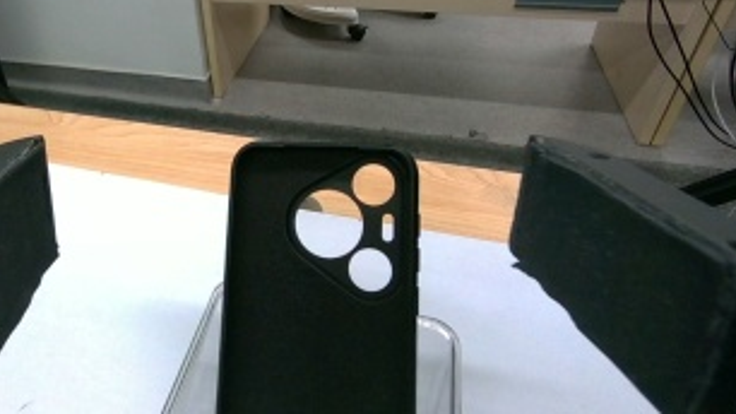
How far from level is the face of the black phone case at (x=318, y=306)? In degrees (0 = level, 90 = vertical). 46°
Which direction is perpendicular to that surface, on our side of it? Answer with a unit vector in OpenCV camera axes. (-0.01, -0.05, -1.00)
